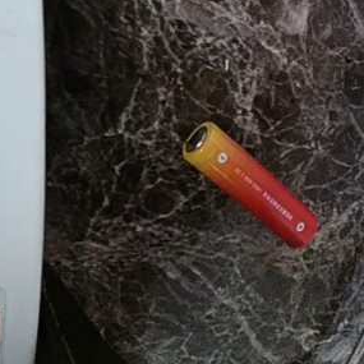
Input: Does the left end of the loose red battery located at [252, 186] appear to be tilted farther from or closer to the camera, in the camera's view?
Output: closer
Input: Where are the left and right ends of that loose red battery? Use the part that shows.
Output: [190, 135] and [313, 239]
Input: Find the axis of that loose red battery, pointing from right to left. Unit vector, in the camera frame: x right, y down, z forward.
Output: [-0.72, -0.54, -0.43]
